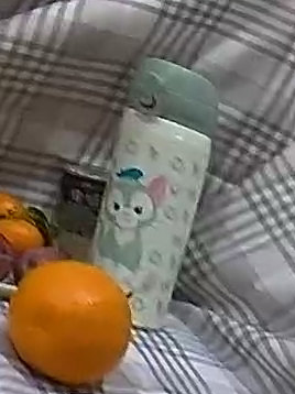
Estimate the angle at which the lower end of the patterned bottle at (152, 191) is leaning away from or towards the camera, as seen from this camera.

away from the camera by 3 degrees

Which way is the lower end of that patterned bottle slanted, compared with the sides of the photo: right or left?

left

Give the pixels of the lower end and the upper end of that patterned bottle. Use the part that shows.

(125, 320) and (172, 63)

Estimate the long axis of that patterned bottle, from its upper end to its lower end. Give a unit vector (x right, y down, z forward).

[-0.24, 0.97, 0.05]

